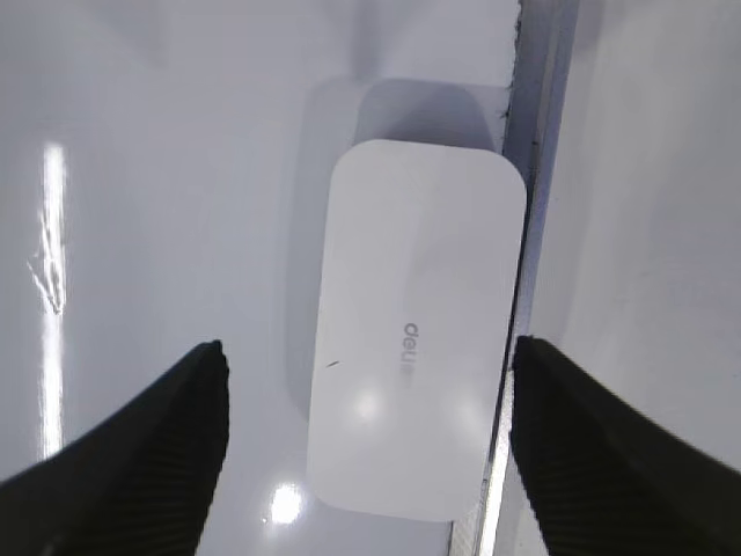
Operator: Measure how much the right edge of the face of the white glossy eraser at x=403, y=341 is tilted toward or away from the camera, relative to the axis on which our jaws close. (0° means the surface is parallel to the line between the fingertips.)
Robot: toward the camera by 7°
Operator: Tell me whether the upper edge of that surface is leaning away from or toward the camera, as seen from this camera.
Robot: toward the camera
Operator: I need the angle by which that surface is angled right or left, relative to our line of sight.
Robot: left by 2°
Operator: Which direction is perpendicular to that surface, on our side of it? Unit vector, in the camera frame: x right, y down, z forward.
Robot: x=-0.09, y=0.25, z=-0.96
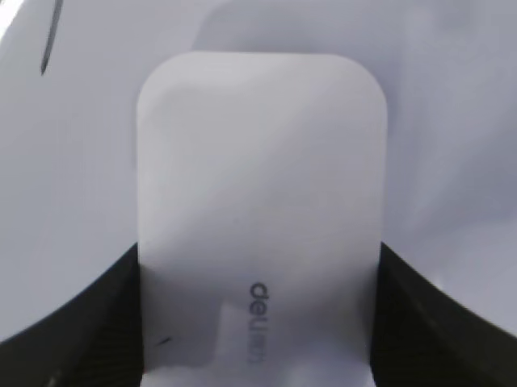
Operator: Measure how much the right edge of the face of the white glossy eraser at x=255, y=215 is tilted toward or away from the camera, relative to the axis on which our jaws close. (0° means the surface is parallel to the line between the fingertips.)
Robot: toward the camera by 3°
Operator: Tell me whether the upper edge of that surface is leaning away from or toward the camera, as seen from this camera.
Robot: toward the camera
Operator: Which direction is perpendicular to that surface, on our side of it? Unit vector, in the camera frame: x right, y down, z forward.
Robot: x=-0.02, y=0.17, z=-0.99
